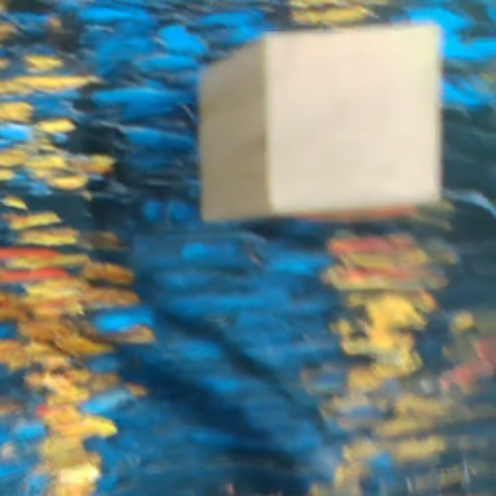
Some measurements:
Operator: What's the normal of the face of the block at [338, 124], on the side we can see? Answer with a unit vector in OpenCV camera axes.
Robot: [0.38, 0.00, -0.92]
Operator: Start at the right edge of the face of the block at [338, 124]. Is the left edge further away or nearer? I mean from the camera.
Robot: nearer
